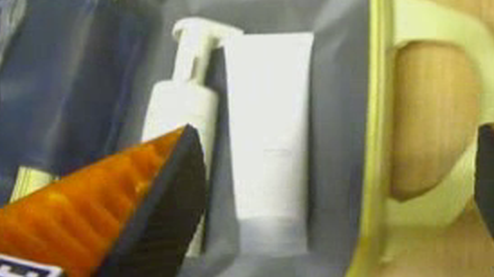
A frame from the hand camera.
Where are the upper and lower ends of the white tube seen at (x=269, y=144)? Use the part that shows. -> (x=267, y=33) and (x=274, y=254)
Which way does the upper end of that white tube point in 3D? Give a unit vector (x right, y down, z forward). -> (0.00, -0.95, 0.30)
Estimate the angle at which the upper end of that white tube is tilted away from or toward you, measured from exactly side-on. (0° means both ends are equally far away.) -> 18° away
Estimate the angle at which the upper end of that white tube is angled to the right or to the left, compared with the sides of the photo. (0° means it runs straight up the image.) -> 2° left
